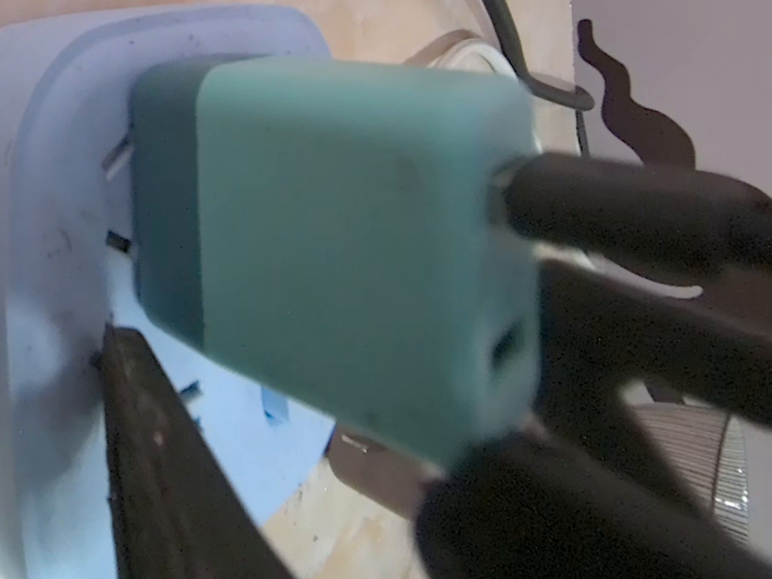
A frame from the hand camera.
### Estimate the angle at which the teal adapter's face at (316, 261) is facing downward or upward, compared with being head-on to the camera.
down by 18°

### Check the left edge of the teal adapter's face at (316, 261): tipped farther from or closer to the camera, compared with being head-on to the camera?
farther

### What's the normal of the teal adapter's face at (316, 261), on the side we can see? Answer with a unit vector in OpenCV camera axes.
(-0.37, 0.31, -0.88)

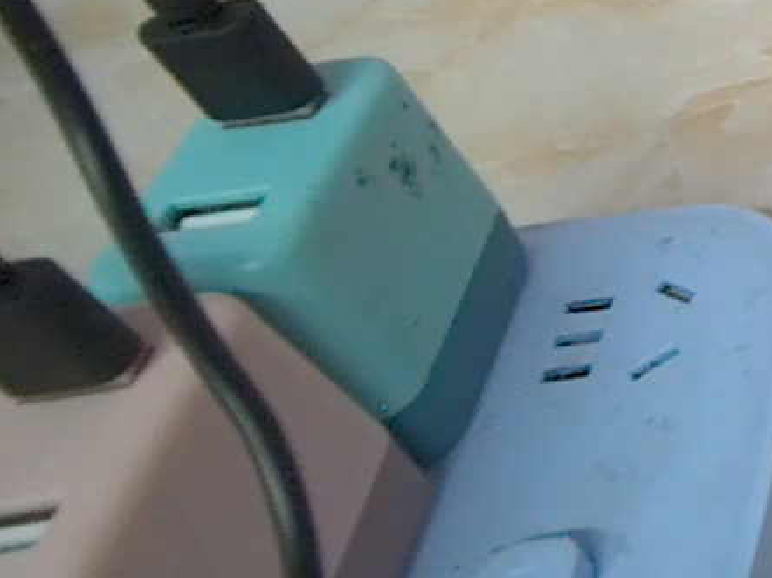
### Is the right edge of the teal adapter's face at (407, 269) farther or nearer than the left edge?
farther

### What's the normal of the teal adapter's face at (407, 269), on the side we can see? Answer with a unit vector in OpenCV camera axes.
(0.81, -0.09, -0.57)

